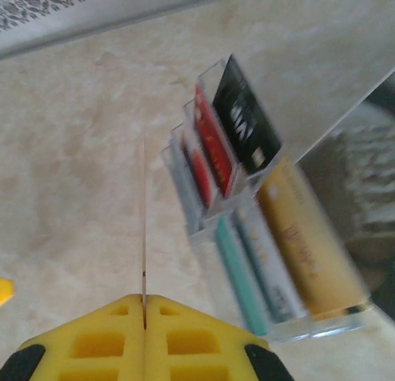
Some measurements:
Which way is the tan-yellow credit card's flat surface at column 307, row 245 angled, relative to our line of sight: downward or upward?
down

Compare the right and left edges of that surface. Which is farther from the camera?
left

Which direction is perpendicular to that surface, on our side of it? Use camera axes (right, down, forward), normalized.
(-0.92, 0.11, -0.38)

